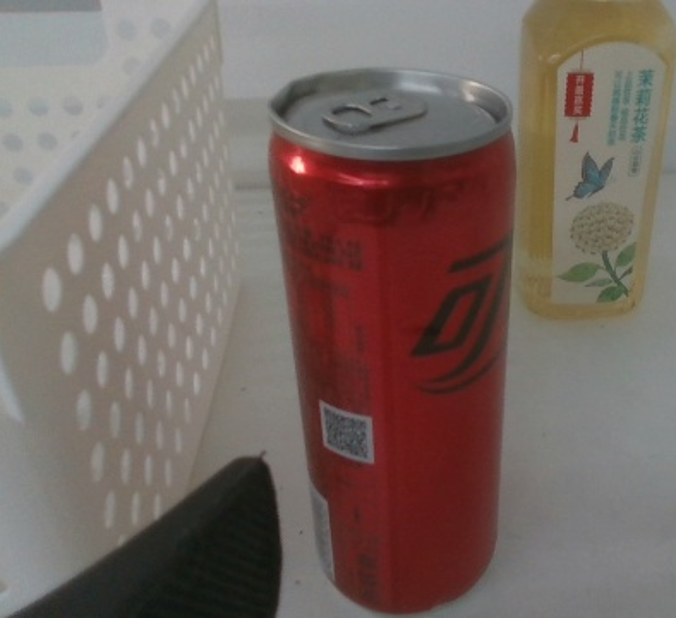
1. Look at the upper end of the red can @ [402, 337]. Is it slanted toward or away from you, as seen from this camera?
Toward
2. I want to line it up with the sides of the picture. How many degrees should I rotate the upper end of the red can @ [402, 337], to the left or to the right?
Turn it 1° right
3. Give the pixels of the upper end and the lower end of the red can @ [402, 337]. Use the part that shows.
[395, 69] and [409, 611]
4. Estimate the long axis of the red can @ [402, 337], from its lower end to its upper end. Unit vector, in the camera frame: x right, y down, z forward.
[-0.06, -0.84, -0.53]
